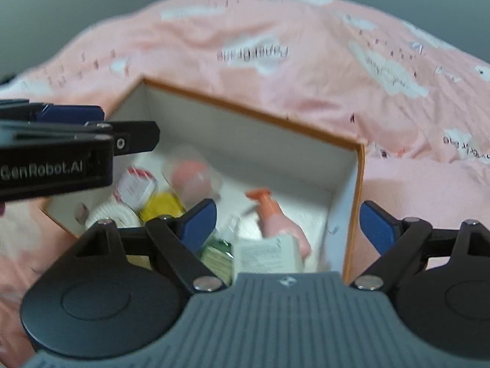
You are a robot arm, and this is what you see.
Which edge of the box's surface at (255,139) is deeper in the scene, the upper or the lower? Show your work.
Normal (right, down, forward): (-0.33, 0.80, -0.50)
Result: The lower edge
